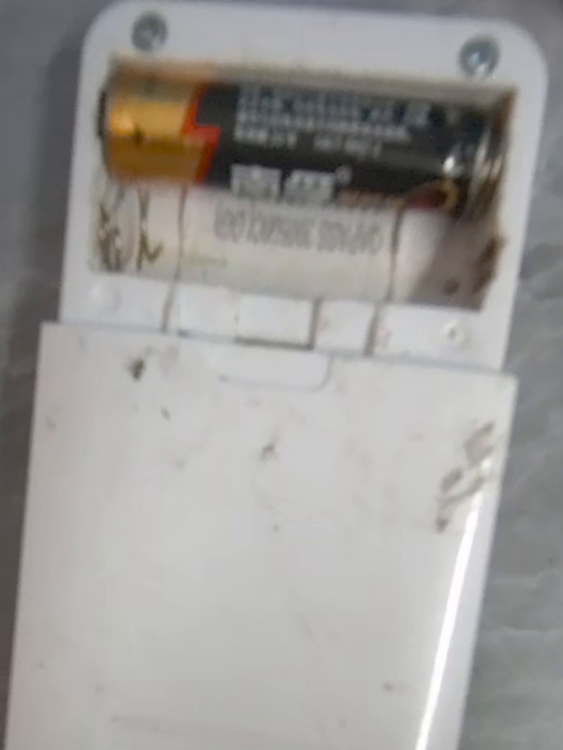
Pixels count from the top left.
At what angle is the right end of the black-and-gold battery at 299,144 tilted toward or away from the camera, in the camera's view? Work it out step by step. Ends: right 502,167; left 100,121
Axis, left to right (right, down, forward): x=0.99, y=0.14, z=-0.04
Result: toward by 3 degrees
